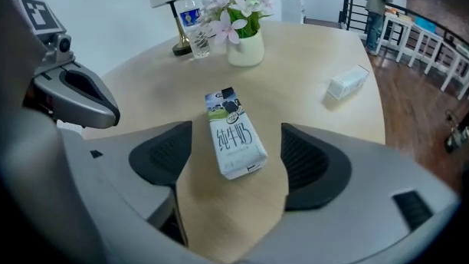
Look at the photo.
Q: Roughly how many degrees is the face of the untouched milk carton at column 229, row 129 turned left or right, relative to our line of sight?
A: Left by 11 deg.
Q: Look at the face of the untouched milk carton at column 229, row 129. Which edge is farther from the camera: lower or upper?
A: Upper.
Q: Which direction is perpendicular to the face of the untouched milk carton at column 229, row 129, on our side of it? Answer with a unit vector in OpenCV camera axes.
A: [-0.14, -0.45, -0.88]
